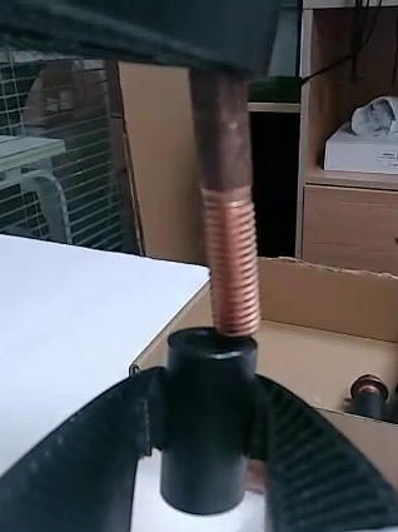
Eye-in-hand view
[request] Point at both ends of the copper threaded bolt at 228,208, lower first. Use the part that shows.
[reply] 237,335 and 218,69
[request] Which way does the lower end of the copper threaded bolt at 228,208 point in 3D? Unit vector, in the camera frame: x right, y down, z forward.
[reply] [0.09, 0.94, 0.32]
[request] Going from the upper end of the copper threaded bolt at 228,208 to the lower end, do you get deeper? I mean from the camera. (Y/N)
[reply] Y
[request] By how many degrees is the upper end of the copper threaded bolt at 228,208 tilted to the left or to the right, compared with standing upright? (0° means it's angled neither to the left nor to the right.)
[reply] 3° left.
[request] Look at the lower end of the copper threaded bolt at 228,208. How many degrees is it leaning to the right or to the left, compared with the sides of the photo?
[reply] 4° right.
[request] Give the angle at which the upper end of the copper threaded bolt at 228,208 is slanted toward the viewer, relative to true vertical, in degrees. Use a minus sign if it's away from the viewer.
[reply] -3
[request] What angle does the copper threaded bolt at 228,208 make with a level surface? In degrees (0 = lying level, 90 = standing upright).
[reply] 86°.
